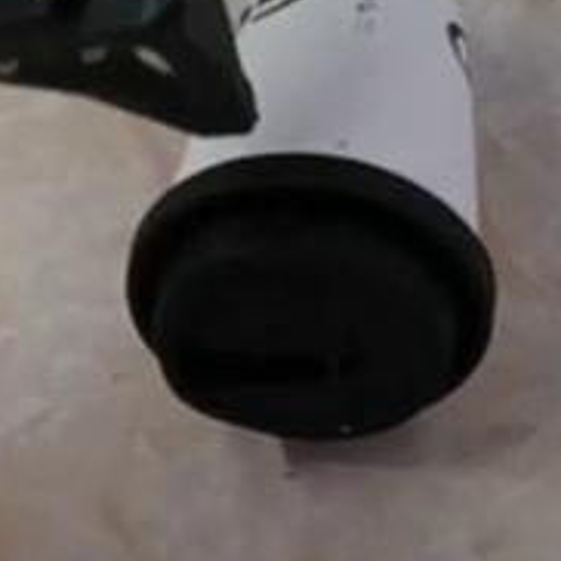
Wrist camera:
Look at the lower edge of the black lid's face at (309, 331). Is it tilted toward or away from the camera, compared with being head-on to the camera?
Away from the camera
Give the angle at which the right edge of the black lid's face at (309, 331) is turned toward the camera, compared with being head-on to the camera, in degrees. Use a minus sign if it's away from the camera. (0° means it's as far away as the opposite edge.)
7
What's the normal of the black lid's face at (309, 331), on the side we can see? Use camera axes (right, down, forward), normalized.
[-0.10, 0.66, -0.75]
